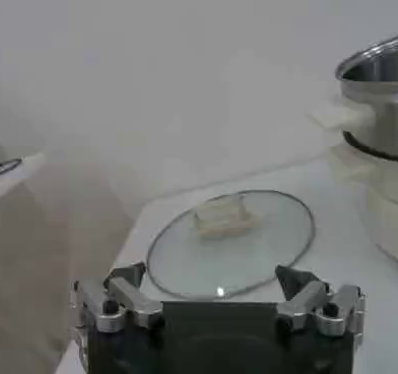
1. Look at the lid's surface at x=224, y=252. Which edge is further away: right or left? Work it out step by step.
Normal (right, down, forward): [-0.33, -0.84, -0.43]
Result: left
